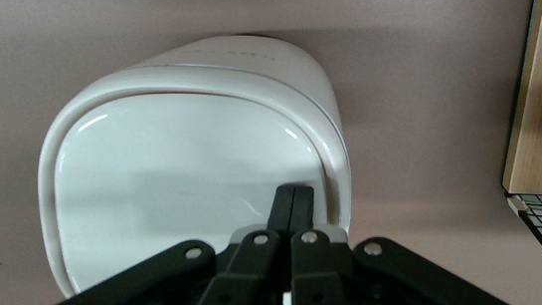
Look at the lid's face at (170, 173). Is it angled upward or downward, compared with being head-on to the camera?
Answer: Downward.
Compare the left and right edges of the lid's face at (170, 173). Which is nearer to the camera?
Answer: The right edge.
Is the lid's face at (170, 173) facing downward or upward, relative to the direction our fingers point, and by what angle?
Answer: 9° downward.
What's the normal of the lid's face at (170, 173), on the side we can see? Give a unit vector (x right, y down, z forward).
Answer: [-0.12, 0.48, -0.87]
